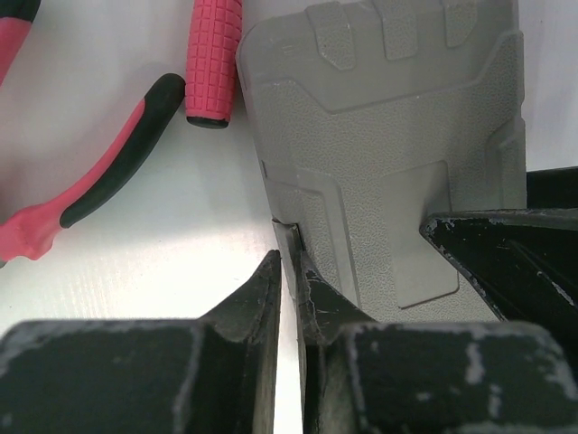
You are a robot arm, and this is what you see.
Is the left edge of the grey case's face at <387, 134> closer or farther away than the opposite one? Closer.
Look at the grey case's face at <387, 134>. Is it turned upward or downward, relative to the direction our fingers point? Up.
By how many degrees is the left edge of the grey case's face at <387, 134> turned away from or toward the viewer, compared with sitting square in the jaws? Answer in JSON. {"direction": "toward", "degrees": 10}
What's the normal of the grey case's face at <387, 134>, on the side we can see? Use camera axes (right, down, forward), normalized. [0.16, 0.23, -0.96]
